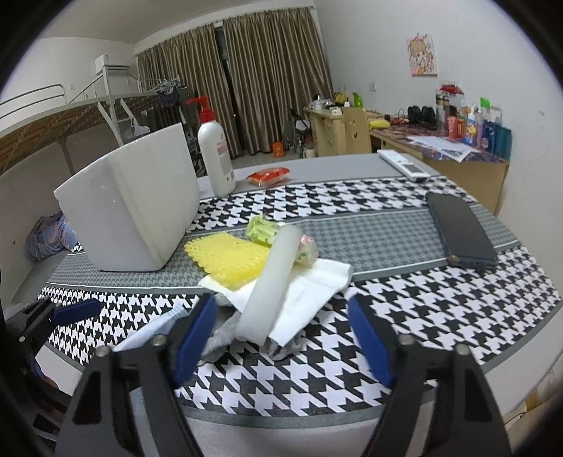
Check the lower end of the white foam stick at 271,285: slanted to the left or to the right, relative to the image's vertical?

to the left

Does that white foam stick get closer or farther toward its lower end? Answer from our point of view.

closer

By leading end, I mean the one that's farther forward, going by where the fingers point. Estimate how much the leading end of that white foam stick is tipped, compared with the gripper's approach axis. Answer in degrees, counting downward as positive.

-37

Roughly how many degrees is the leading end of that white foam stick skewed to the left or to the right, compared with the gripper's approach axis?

21 degrees to the right

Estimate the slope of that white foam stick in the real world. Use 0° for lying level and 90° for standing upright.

11 degrees

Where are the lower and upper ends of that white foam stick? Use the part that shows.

248,344 and 293,225

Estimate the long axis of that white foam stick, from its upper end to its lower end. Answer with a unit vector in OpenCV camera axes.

[-0.30, 0.72, -0.63]

